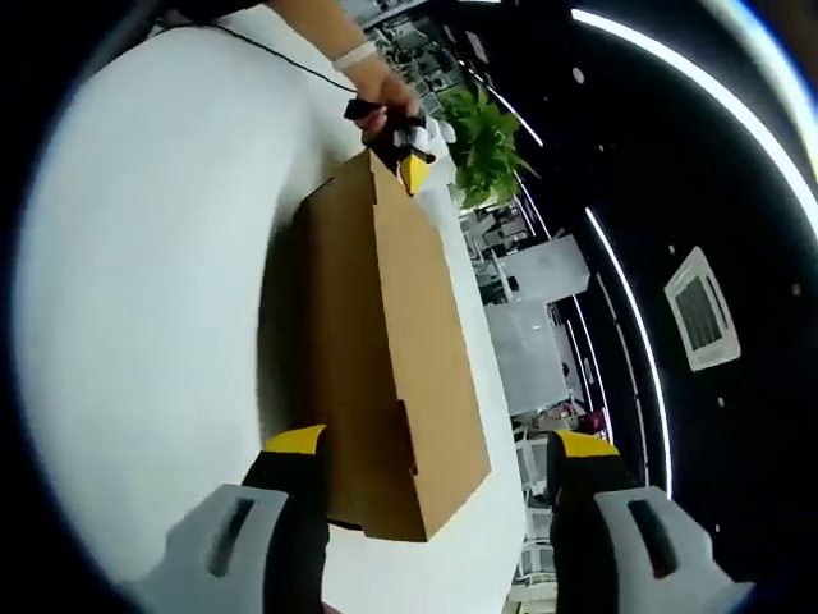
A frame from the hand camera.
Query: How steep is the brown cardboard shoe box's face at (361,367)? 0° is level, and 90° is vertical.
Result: 87°
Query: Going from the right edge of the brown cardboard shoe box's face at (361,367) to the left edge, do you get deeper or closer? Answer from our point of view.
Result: Deeper
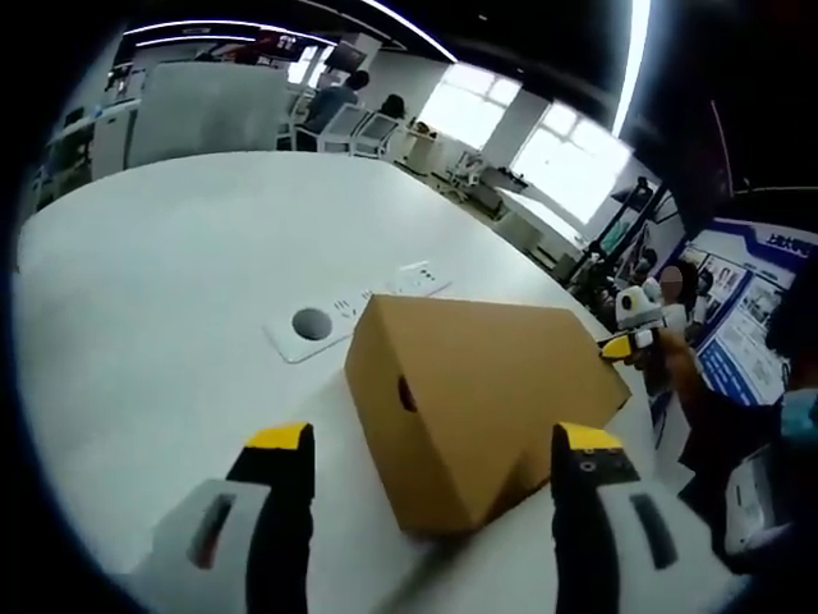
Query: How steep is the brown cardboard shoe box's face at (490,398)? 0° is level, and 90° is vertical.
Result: 2°
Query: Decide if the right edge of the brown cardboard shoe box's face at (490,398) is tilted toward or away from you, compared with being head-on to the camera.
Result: Away from me
